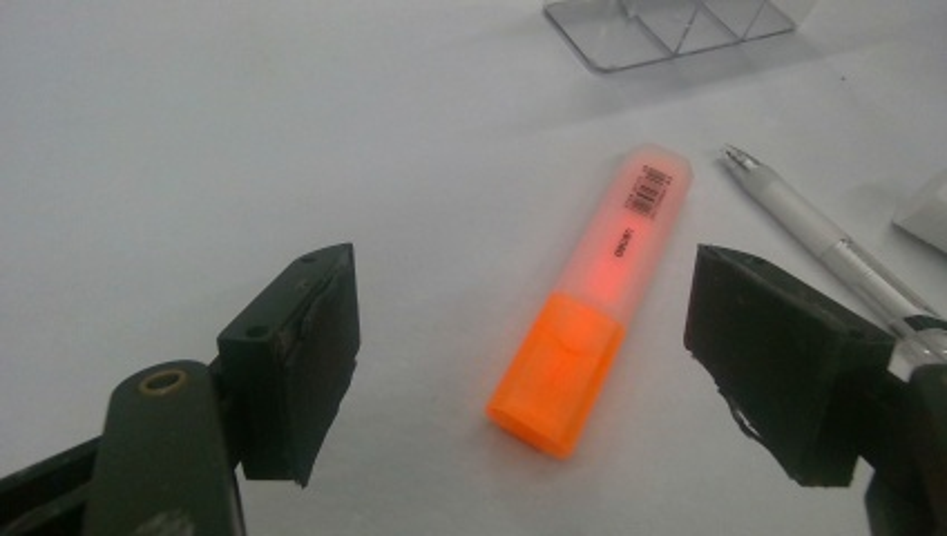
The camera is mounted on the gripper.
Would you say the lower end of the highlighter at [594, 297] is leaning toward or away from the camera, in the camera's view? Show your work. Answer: Ends: lower [521, 439]; upper [668, 150]
Axis, upper to lower (right, down, forward): [-0.50, 0.71, -0.50]
Result: Toward the camera
